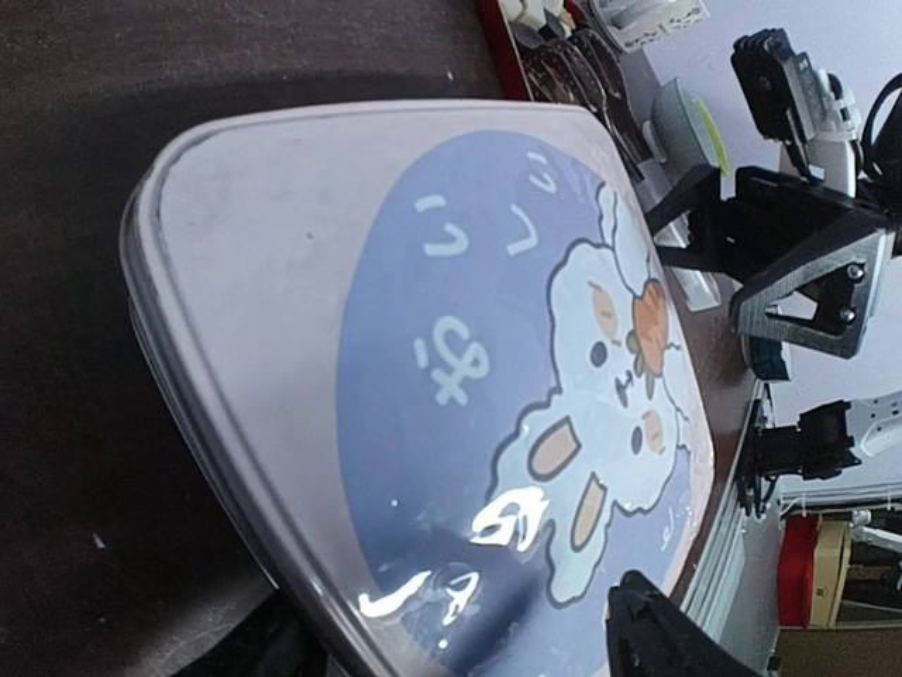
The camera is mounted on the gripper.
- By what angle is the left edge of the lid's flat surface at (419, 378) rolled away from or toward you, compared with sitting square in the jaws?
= Toward by 42°
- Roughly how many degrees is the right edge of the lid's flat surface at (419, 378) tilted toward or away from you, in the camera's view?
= Away by 37°
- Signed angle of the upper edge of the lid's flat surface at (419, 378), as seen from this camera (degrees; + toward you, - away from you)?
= -10
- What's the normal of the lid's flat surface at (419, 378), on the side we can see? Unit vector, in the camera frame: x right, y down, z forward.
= [0.65, -0.20, -0.74]
